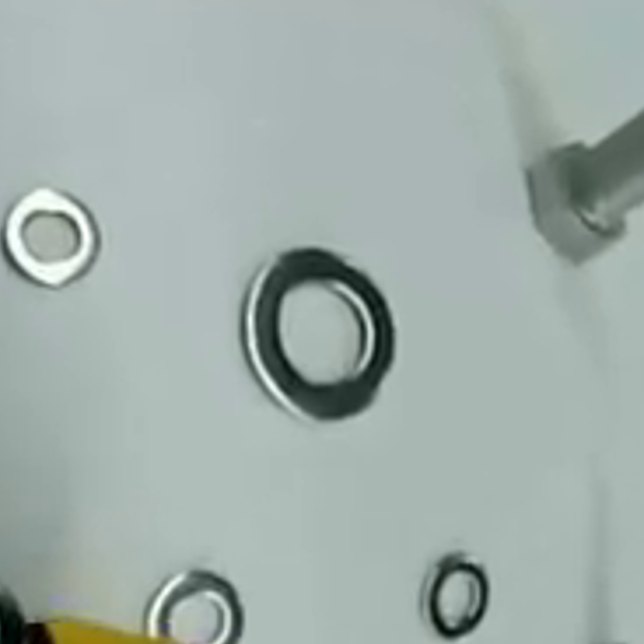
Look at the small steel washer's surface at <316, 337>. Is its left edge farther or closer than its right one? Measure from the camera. Closer.
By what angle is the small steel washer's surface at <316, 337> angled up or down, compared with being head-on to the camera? Up by 17 deg.
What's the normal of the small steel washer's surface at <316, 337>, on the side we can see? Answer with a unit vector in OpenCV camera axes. (0.47, -0.27, -0.84)
